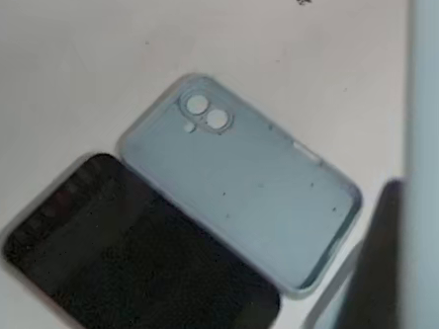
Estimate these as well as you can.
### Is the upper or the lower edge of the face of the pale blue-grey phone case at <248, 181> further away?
The upper edge.

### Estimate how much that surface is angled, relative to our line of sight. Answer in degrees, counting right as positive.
8

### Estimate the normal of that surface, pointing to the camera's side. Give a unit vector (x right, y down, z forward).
[0.09, -0.52, -0.85]

